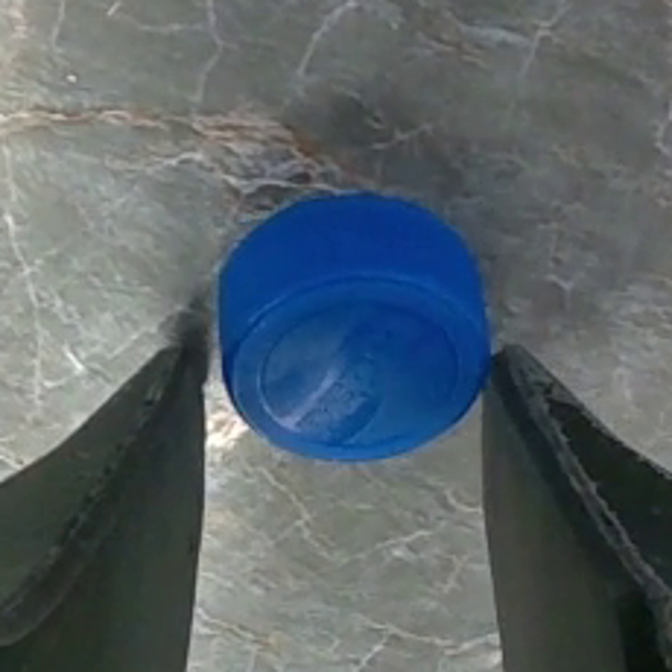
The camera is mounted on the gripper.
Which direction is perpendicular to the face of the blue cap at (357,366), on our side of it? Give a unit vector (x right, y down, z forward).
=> (0.10, 0.60, -0.79)
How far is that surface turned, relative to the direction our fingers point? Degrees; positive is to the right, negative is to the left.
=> 7
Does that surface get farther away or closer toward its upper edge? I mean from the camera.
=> closer
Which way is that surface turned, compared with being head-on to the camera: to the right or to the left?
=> right
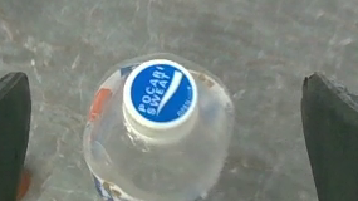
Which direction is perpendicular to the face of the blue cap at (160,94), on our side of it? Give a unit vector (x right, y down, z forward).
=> (-0.07, -0.09, -0.99)
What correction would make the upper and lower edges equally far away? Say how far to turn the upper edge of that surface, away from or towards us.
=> turn it 6° towards us
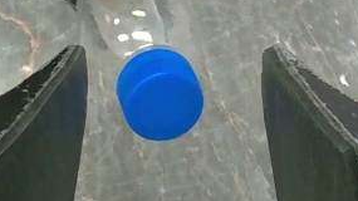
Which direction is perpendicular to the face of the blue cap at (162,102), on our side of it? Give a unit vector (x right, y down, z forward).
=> (0.05, 0.58, -0.81)
